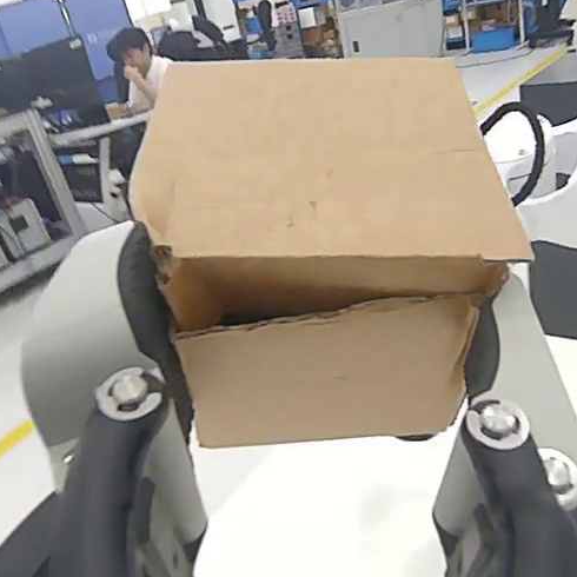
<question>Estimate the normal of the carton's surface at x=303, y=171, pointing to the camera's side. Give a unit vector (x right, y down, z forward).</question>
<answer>(-0.01, -0.63, -0.78)</answer>
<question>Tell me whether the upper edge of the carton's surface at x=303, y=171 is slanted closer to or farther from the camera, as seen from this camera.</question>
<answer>Farther from the camera</answer>
